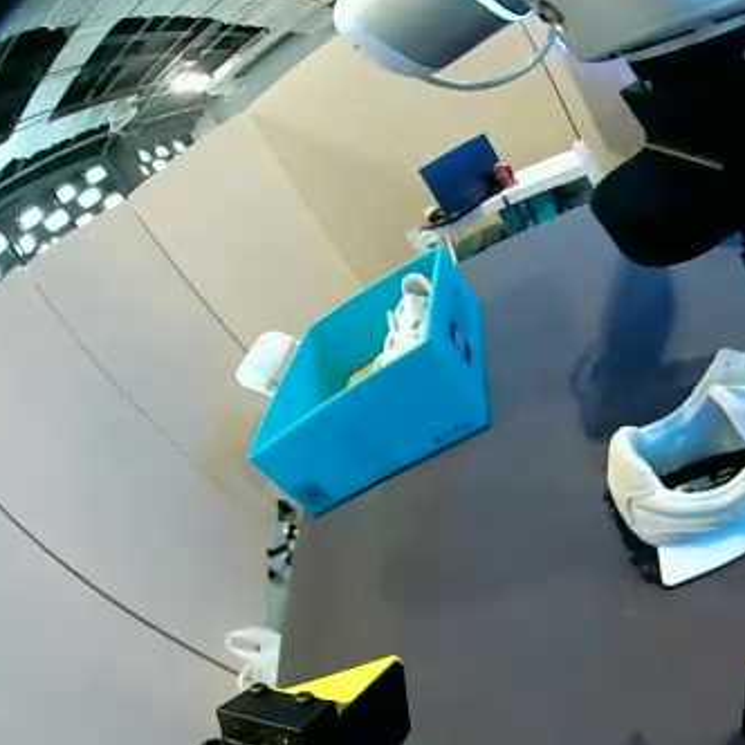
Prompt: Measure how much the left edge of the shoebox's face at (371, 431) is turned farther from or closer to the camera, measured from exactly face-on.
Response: Farther from the camera by 6 degrees

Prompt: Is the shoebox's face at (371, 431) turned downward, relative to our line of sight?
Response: Yes

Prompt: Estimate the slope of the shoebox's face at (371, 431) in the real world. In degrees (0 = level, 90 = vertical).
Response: 88 degrees

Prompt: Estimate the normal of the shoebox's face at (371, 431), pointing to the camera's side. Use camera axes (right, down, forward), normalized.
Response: (-0.10, 0.54, -0.84)

